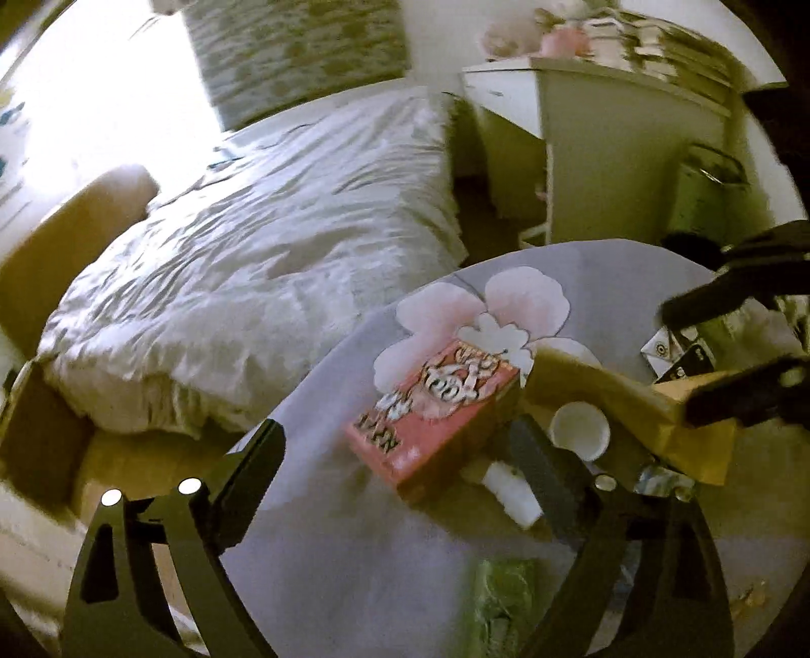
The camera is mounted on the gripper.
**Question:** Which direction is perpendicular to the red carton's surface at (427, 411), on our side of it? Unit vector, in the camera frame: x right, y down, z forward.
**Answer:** [-0.24, -0.72, -0.65]

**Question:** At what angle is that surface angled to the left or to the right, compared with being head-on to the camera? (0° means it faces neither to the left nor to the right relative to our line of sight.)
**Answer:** to the left by 12 deg

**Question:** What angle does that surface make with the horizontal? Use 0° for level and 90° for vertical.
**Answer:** 10 deg

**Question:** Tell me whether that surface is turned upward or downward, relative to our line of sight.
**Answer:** upward

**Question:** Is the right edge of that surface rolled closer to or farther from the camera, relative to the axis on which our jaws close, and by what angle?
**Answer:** closer to the camera by 15 deg

